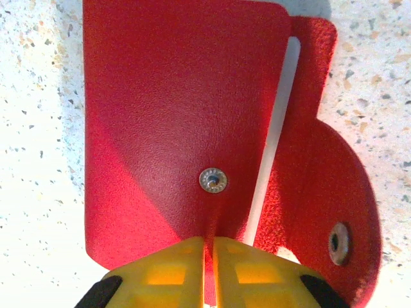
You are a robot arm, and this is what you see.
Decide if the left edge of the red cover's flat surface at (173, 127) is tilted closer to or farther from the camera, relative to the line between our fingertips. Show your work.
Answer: Normal (right, down, forward): x=-0.28, y=0.27, z=-0.92
Line between the fingertips: x=1.00, y=-0.01, z=-0.01
Result: Farther from the camera.
